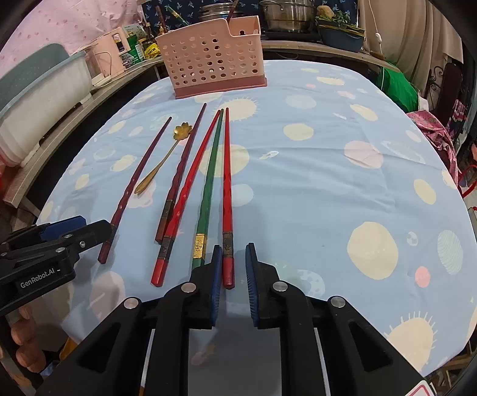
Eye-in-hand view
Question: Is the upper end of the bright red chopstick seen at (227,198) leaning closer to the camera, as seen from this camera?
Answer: no

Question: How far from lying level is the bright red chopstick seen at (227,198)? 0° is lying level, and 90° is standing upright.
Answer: 1°

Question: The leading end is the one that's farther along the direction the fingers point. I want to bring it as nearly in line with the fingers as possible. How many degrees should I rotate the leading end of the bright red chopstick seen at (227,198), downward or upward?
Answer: turn it downward by 39°

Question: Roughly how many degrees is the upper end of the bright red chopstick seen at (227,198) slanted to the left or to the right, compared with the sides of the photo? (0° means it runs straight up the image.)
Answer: to the left by 1°

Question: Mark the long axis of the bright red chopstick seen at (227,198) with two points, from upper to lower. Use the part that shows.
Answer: (227,107) and (228,288)

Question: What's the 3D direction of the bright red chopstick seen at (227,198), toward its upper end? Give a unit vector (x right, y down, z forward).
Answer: x=-0.04, y=-0.78, z=0.62

